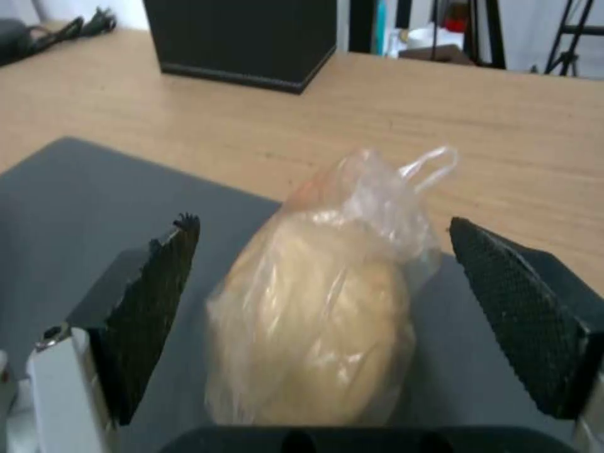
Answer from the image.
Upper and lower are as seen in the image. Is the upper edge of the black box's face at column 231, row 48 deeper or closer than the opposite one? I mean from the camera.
closer
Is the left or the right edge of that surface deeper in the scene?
left
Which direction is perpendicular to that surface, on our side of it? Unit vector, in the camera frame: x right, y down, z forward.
x=-0.37, y=0.58, z=-0.73
